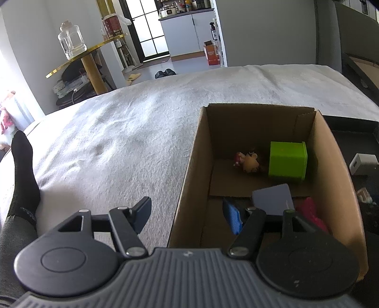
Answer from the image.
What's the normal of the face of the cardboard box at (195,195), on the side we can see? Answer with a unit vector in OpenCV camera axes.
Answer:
(0.96, -0.02, -0.29)
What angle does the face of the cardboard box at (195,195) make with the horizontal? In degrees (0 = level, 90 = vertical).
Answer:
89°
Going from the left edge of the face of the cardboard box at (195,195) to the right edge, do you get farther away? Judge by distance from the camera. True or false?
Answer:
true
